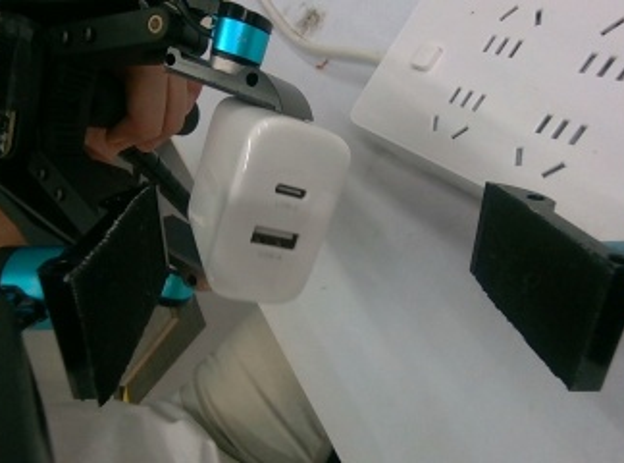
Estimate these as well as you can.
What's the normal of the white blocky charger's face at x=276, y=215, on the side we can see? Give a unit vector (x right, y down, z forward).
[0.20, 0.34, -0.92]
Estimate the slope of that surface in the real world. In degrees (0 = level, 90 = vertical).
65 deg
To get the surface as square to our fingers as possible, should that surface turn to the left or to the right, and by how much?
turn it 8 deg to the left
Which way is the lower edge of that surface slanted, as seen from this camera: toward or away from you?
away from me
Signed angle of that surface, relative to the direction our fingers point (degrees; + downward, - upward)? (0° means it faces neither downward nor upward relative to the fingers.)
2
